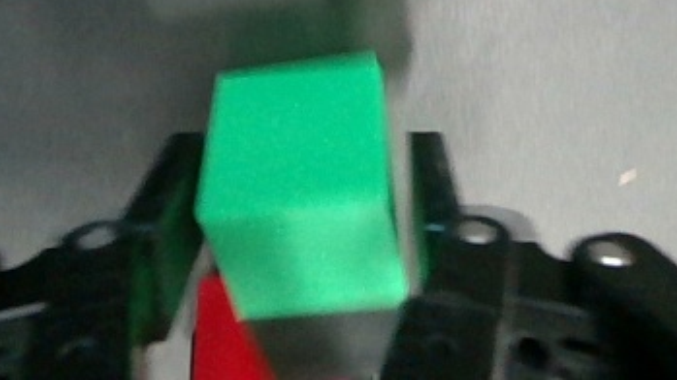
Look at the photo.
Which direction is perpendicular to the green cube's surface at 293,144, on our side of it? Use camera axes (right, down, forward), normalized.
(-0.15, -0.57, -0.81)
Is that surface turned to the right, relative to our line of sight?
No
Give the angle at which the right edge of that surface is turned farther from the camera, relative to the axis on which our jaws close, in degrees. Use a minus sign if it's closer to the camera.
-6
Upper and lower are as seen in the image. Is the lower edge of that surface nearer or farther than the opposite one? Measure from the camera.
Nearer
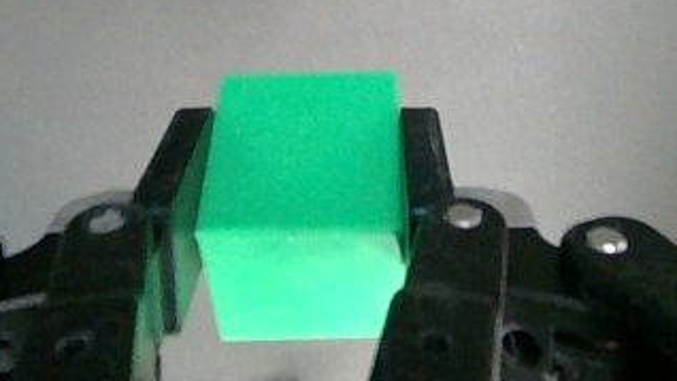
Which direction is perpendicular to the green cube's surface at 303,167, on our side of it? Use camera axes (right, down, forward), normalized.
(-0.01, -0.57, -0.82)
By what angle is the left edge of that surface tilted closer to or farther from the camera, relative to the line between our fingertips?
Closer to the camera by 1 deg
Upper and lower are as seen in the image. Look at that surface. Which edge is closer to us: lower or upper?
The lower edge
